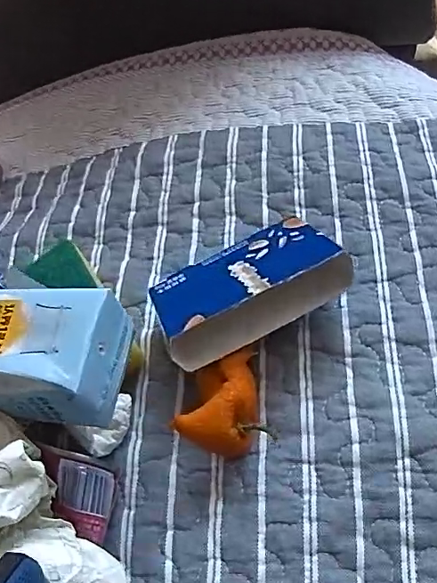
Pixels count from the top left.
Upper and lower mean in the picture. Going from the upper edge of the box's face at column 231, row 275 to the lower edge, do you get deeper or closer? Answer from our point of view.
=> Closer
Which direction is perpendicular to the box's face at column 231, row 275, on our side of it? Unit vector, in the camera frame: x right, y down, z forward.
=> x=-0.36, y=-0.80, z=-0.48
